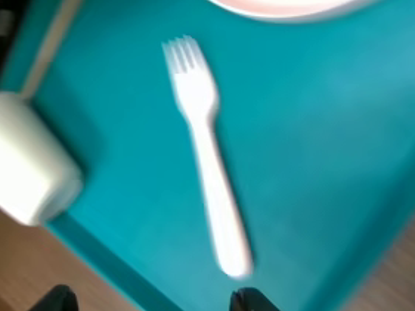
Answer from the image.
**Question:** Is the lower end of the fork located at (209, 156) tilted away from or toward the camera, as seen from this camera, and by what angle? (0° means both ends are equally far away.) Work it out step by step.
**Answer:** Ends: lower (236, 278); upper (183, 37)
Axis, upper to lower (right, down, forward): (0.21, 0.98, -0.01)
Result: 1 degree toward the camera.

